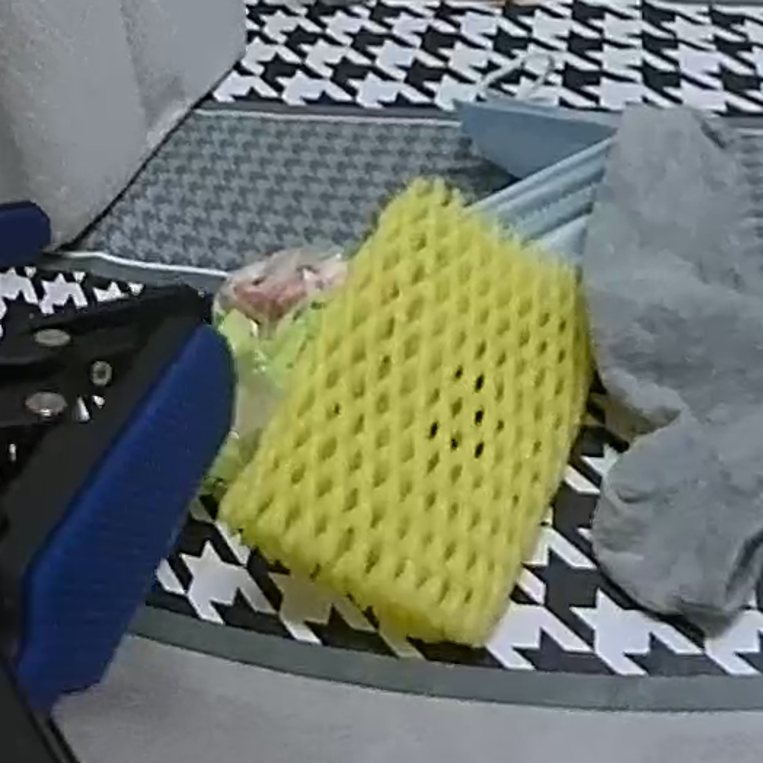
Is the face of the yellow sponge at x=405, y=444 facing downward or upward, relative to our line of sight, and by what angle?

22° up

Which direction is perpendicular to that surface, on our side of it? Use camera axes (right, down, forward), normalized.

x=0.23, y=-0.42, z=-0.88

